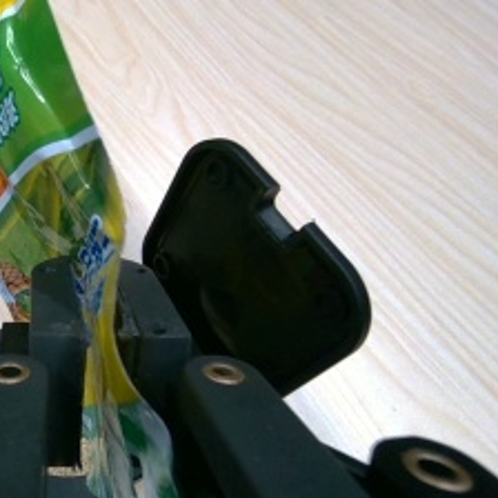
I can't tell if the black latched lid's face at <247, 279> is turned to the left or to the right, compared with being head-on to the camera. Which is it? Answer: left
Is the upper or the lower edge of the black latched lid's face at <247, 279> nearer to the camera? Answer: upper
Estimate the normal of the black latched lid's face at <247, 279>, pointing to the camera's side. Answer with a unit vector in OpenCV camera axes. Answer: [-0.71, 0.23, -0.66]
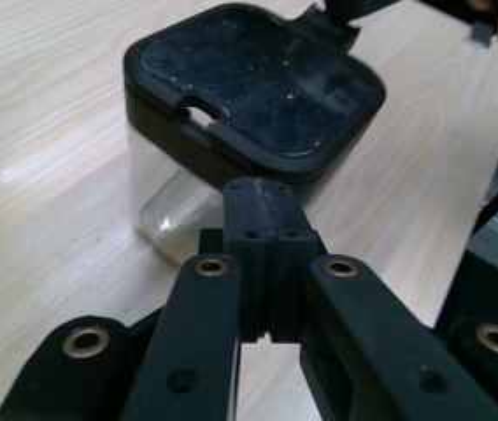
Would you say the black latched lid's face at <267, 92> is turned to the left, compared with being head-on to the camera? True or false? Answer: false
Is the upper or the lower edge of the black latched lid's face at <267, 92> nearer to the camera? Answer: lower
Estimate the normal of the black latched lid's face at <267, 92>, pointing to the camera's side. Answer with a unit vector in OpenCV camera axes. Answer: [0.20, -0.56, -0.81]
